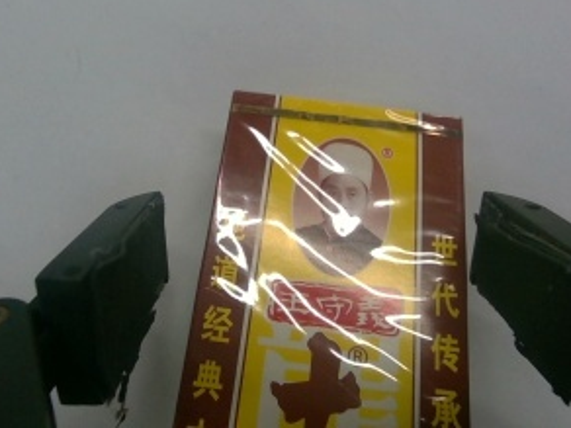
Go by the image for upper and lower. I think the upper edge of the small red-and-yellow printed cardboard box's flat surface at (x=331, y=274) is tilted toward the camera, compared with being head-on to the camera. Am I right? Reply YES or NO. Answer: NO
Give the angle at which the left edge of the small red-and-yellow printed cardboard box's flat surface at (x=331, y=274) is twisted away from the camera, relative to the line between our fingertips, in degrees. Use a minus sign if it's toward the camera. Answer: -1
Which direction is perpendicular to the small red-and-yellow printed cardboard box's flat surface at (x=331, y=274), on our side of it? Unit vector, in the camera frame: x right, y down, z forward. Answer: (0.04, -0.28, -0.96)
